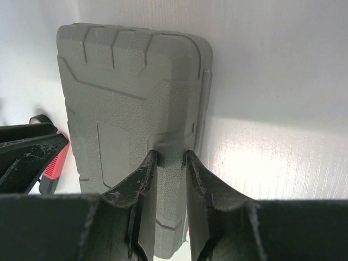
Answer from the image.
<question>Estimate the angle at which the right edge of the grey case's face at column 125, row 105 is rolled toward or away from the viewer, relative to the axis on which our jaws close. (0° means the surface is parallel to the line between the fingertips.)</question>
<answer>toward the viewer by 29 degrees</answer>
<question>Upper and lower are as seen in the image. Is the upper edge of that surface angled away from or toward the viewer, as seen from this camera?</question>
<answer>toward the viewer</answer>
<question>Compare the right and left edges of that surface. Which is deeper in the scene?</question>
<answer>the left edge</answer>
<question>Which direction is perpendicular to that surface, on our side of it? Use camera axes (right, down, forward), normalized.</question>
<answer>(-0.48, 0.39, -0.79)</answer>
